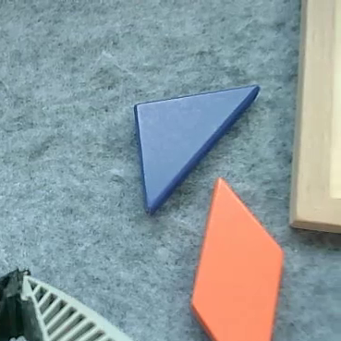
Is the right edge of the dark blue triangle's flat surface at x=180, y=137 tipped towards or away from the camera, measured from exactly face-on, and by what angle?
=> away by 4 degrees
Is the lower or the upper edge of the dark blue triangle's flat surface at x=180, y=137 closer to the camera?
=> lower
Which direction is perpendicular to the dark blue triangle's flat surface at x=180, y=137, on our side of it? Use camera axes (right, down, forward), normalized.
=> x=0.05, y=-0.38, z=-0.92
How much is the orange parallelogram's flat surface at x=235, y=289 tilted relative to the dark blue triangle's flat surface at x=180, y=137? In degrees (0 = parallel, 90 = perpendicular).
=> 4 degrees
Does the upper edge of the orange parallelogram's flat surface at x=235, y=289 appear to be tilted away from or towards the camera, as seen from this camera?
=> away
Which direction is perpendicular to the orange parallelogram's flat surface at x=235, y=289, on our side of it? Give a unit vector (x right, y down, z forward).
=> x=0.01, y=-0.43, z=-0.90
